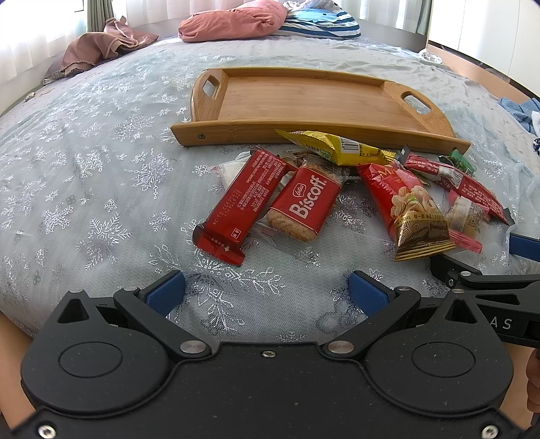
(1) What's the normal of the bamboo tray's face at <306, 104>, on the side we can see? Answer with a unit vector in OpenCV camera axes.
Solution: x=0.03, y=-0.67, z=-0.74
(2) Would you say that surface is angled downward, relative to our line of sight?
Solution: No.
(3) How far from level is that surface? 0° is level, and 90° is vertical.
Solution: 1°.
